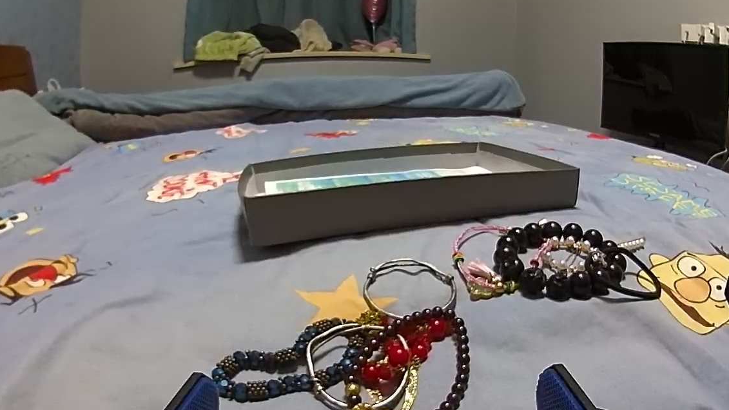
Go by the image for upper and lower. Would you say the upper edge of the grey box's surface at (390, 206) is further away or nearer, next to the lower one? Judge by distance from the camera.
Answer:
nearer
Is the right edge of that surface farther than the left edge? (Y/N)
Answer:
Y
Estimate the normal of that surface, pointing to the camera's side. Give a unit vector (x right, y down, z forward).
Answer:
(0.26, 0.26, -0.93)
